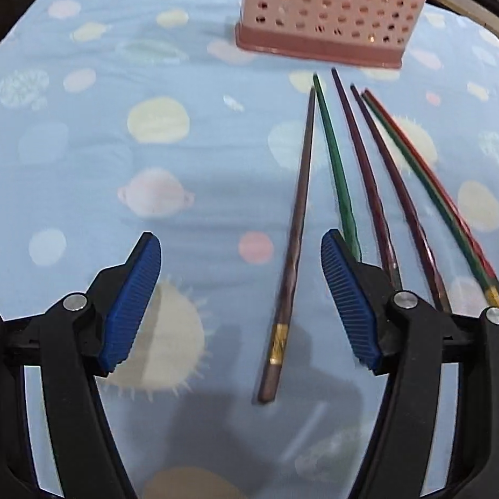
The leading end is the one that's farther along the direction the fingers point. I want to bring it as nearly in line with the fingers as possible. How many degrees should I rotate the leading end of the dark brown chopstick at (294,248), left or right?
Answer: turn it left by 15 degrees
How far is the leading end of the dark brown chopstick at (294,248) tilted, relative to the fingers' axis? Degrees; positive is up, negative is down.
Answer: 31
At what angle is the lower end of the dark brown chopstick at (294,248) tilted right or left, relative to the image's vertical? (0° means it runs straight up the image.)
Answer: left by 9 degrees
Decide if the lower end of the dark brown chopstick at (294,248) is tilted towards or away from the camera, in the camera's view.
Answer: towards the camera
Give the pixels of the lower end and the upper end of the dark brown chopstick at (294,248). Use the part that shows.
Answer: (264,403) and (312,88)
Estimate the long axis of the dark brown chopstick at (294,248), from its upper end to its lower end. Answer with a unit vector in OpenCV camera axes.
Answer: (-0.20, 0.87, -0.45)
